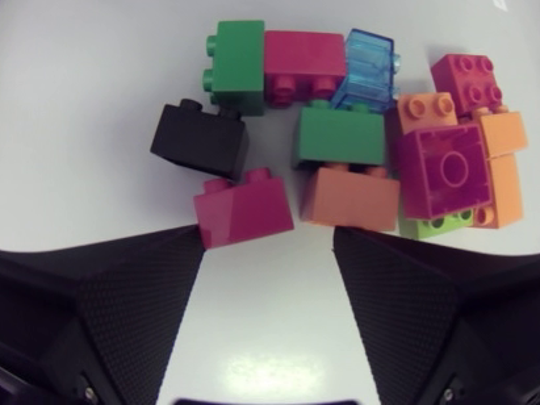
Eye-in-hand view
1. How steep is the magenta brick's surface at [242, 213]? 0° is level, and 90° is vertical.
2 degrees.
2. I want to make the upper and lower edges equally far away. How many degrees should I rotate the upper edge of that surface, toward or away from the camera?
Turn it 3 degrees away from the camera.
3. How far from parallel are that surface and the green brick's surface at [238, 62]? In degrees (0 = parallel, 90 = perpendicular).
1 degree.
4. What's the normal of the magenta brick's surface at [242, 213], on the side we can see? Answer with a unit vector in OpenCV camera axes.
[-0.01, 0.02, -1.00]
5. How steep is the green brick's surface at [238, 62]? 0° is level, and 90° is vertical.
1 degree.
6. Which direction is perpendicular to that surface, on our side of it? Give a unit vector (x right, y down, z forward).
[-0.01, 0.00, -1.00]
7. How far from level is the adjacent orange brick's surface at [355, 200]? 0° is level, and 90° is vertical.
1 degree.
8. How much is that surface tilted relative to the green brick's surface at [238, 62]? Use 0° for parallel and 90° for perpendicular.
2 degrees.
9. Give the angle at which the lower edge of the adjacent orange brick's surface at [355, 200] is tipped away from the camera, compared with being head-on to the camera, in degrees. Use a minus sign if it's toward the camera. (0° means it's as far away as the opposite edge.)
0
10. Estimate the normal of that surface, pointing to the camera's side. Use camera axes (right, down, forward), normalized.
[0.02, 0.02, -1.00]
